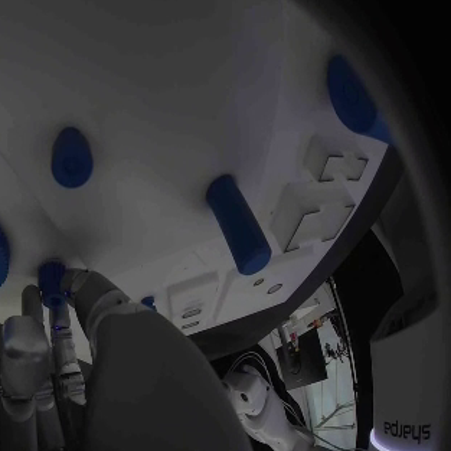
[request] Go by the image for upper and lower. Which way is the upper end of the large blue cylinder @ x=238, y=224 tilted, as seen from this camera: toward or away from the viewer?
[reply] Away from the viewer
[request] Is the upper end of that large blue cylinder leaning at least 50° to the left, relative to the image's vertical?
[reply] No
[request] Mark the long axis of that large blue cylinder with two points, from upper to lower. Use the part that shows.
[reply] x=213, y=180 and x=260, y=270
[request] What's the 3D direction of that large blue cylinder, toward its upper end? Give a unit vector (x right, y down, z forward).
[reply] x=-0.46, y=-0.74, z=0.49
